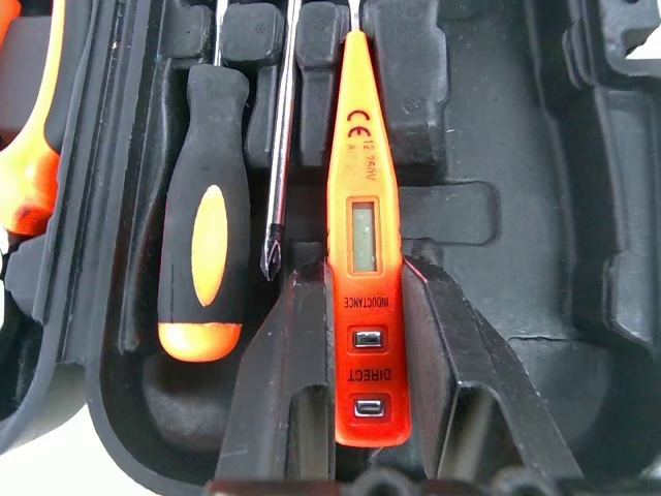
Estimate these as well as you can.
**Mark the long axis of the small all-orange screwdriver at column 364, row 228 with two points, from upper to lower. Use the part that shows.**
column 353, row 0 and column 373, row 446

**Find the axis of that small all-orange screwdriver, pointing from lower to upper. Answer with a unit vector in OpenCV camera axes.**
x=-0.02, y=-0.97, z=0.24

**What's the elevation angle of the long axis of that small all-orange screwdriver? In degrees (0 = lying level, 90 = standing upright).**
2°

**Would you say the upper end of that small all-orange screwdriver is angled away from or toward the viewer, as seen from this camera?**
away

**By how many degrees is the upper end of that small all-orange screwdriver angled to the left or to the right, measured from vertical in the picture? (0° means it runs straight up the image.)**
left by 3°

